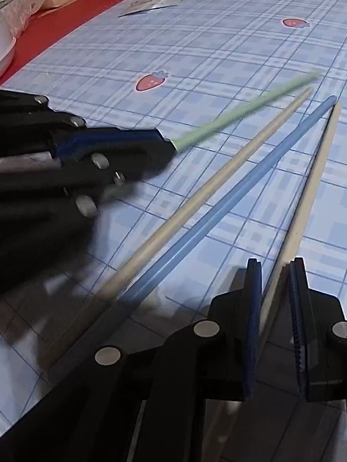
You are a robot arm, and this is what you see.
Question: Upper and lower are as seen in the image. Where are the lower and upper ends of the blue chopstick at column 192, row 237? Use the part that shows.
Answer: column 55, row 379 and column 335, row 96

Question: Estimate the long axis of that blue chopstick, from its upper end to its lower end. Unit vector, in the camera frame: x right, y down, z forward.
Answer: x=-0.70, y=0.68, z=-0.21

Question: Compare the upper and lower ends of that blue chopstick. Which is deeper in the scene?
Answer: upper

